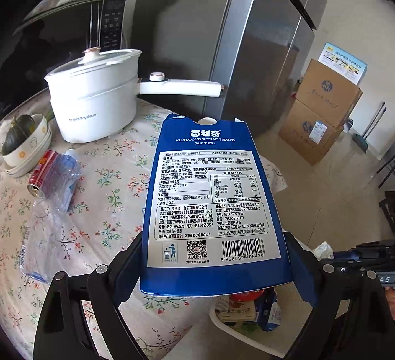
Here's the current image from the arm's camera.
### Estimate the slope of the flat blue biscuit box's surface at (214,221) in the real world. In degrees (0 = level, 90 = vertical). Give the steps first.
Normal (right, down, forward): x=-0.01, y=-0.60, z=-0.80
Up: x=0.13, y=-0.65, z=-0.75
Result: 9°

